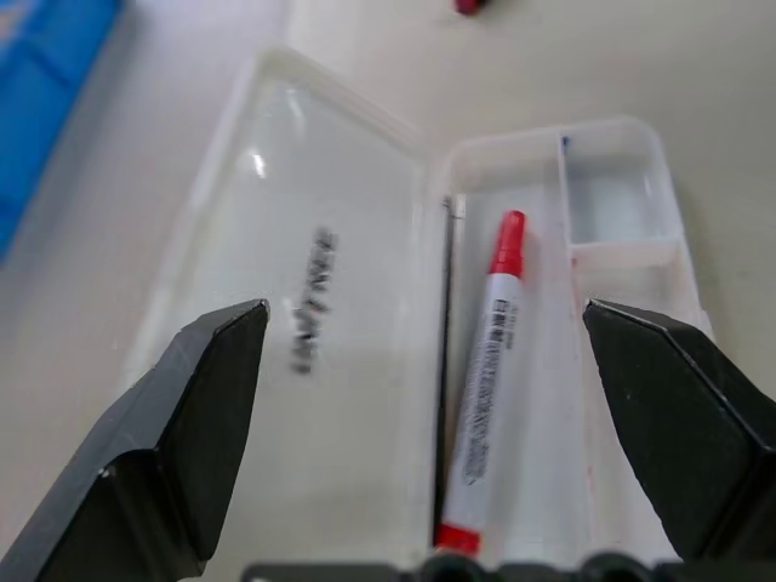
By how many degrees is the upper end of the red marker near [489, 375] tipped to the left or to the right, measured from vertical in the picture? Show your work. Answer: Ends: upper [516, 211]; lower [457, 552]
Result: To the right by 10°
